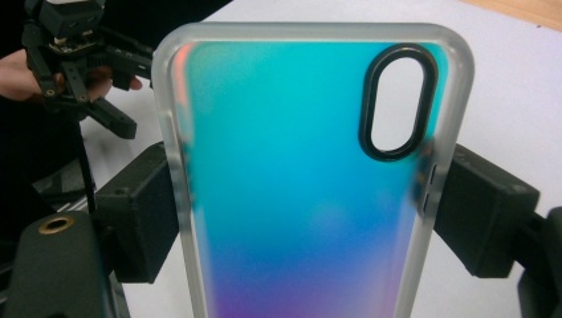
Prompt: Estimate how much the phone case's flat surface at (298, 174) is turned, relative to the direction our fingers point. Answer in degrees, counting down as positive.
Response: 5

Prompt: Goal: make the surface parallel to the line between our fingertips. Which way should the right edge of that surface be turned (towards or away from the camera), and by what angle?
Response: Turn it away from the camera by 1°

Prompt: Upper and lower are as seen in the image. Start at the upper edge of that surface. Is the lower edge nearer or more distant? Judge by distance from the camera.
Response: More distant

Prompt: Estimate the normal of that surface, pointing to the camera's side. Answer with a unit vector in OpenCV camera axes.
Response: (-0.02, 0.40, -0.92)

